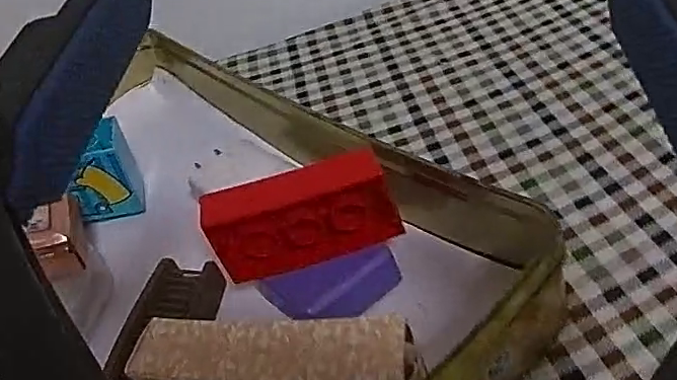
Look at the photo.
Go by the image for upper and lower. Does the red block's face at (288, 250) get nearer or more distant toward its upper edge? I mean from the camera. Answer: nearer
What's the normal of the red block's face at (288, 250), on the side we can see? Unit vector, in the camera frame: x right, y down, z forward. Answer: x=0.22, y=0.54, z=-0.81
